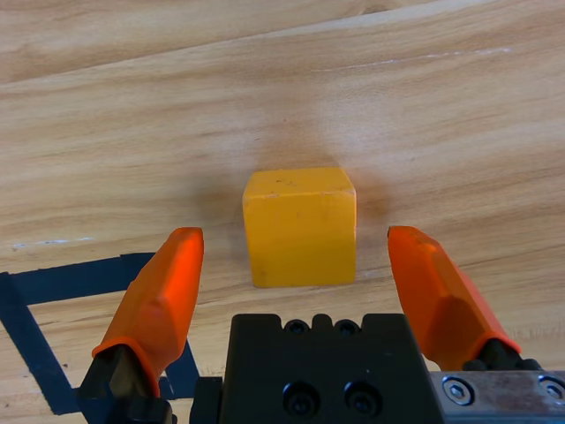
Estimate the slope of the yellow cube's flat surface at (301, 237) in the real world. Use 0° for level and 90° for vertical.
2 deg
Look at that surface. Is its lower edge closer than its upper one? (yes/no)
no
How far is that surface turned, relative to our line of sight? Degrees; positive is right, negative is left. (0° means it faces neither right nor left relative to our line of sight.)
0
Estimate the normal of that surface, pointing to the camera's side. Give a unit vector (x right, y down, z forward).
x=-0.05, y=0.36, z=-0.93
